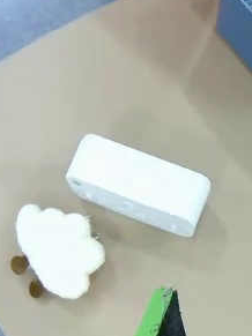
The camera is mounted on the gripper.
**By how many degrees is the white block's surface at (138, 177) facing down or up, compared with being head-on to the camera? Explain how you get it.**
Normal (right, down, forward): [-0.07, -0.38, -0.92]
Result: 21 deg up

